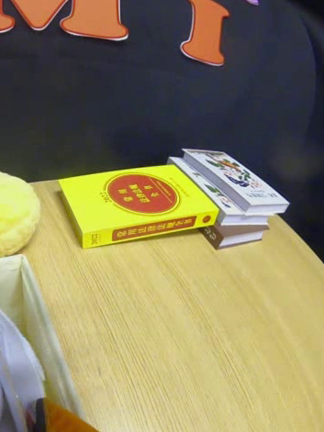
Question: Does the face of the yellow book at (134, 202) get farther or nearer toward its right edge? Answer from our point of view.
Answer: Farther.

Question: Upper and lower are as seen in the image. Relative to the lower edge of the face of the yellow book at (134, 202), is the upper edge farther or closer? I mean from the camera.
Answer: Farther.

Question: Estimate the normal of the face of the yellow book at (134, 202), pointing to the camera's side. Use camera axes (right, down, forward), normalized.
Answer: x=0.20, y=-0.75, z=-0.64

